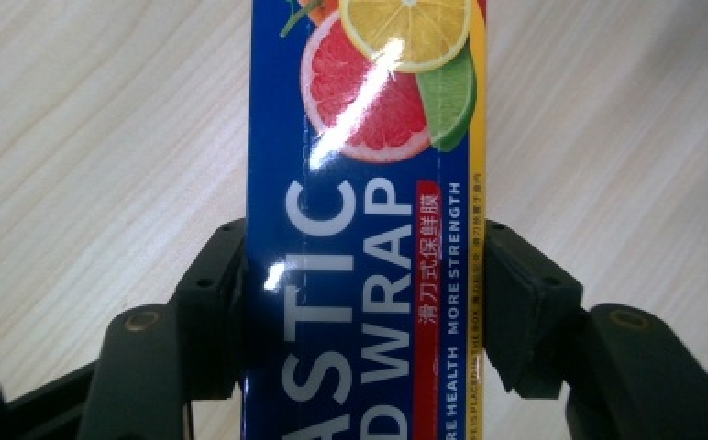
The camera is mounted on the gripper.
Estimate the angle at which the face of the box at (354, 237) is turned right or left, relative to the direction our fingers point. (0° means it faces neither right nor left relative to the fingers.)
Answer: 1° right
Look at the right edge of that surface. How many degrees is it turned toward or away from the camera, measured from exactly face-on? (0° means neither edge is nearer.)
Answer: 6° away from the camera
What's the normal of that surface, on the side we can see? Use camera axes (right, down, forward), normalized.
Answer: x=0.11, y=-0.03, z=-0.99
